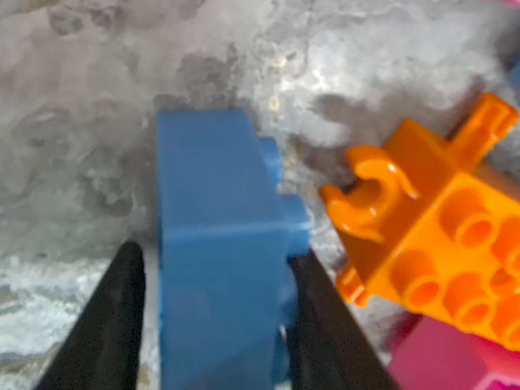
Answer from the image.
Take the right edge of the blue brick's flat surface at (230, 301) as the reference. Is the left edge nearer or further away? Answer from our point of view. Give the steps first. Normal (right, down, forward): (0.22, 0.63, -0.75)
Result: Nearer.
